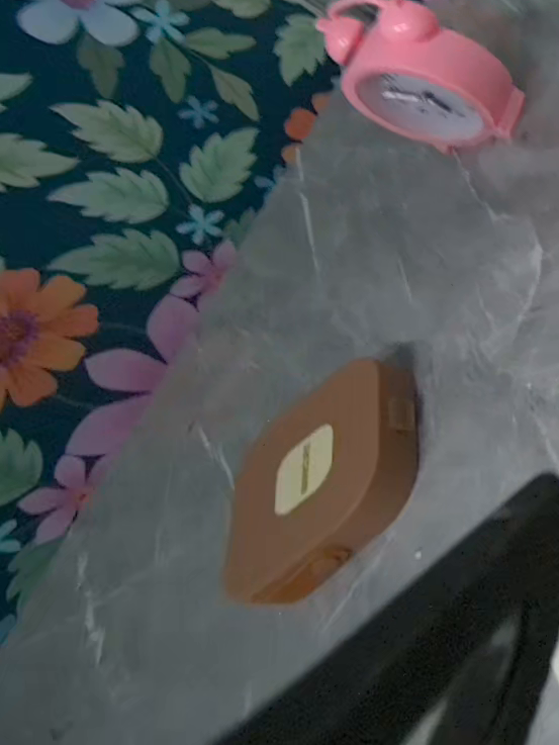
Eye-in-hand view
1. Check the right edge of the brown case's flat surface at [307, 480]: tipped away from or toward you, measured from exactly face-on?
Toward me.
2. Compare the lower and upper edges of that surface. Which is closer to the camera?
The lower edge.
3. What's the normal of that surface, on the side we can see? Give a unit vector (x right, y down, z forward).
[-0.83, -0.35, -0.44]
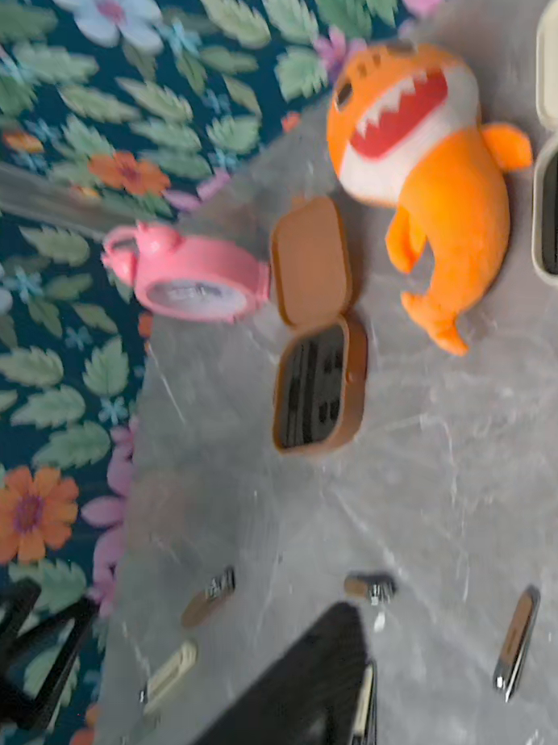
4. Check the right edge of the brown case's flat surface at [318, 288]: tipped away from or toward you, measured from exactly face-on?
Toward me.
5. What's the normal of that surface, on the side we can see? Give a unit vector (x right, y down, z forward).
[-0.86, 0.05, -0.51]
